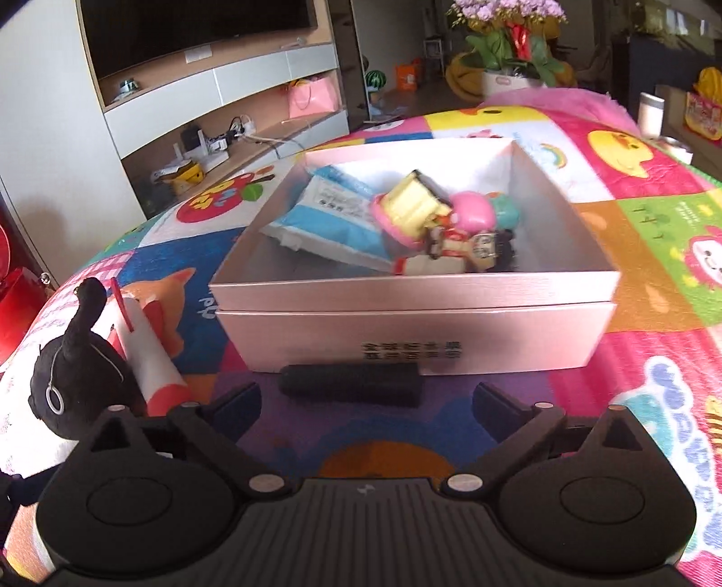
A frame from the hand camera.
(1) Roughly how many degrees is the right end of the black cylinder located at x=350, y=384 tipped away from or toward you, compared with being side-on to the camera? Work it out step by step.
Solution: Ends: right x=423, y=385; left x=277, y=380
Axis, left to right (right, down, forward): x=0.97, y=-0.03, z=-0.22
Result: 15 degrees toward me
